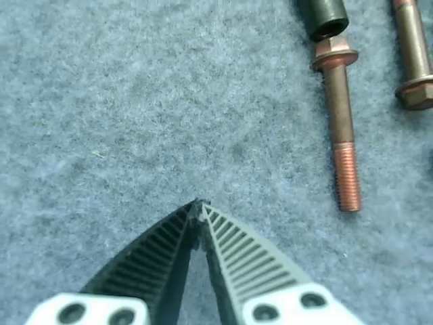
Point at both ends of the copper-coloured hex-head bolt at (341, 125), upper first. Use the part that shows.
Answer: (331, 37) and (351, 211)
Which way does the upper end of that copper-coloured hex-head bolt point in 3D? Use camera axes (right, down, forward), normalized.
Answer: (-0.10, -0.99, 0.04)
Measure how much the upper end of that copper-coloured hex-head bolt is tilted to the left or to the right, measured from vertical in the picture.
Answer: left by 7 degrees
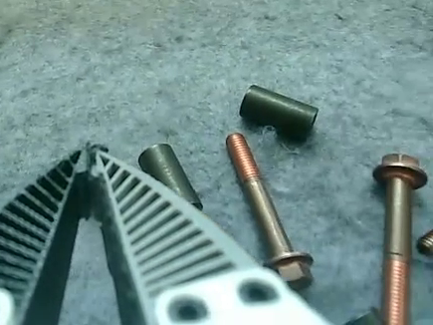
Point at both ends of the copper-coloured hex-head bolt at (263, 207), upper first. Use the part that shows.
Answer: (231, 133) and (298, 289)
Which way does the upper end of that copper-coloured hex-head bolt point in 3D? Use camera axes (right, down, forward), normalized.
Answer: (-0.27, -0.77, 0.59)
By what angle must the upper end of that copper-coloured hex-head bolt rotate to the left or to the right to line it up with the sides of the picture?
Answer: turn it right by 23 degrees
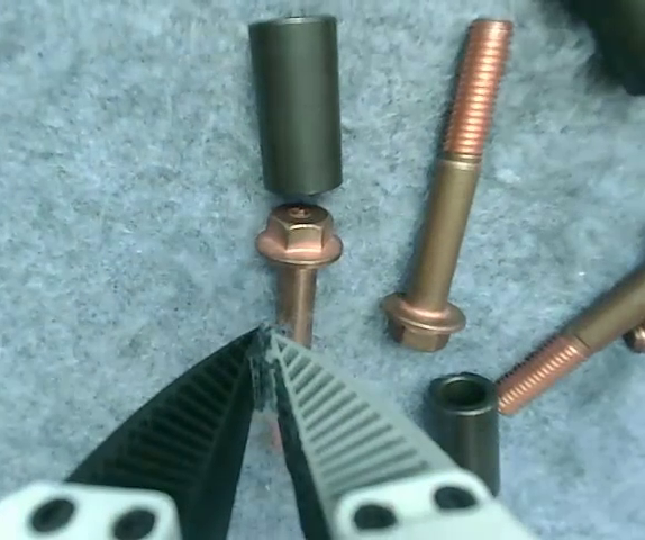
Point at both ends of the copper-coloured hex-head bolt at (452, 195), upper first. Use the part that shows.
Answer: (495, 19) and (414, 348)
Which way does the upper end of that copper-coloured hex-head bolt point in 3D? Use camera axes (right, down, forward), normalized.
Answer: (0.16, -0.94, -0.30)
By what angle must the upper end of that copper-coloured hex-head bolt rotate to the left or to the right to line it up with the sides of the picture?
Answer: turn it left by 14 degrees
